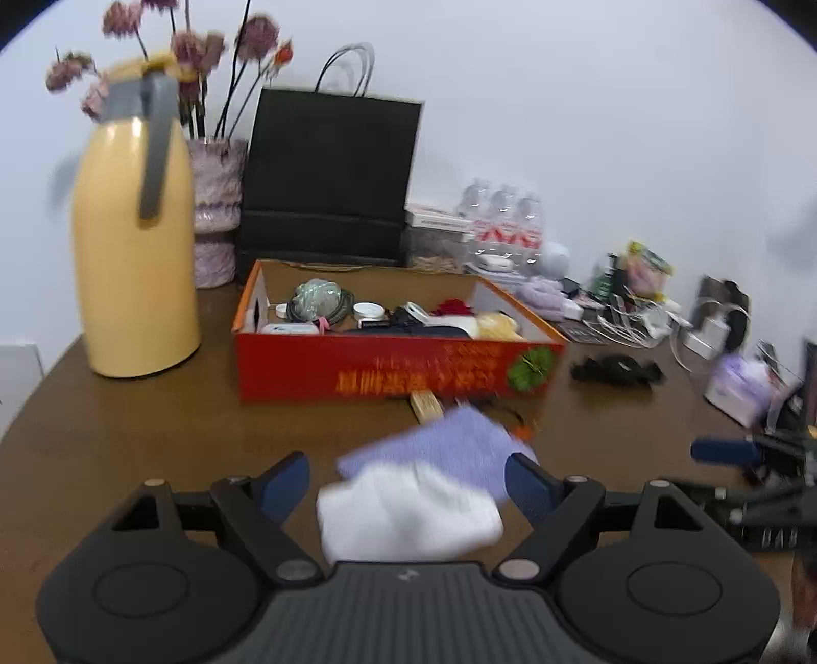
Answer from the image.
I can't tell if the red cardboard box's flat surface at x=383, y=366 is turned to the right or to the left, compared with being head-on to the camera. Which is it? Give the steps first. Normal (right, down, forward): (0.27, 0.46, -0.85)
Result: Right.
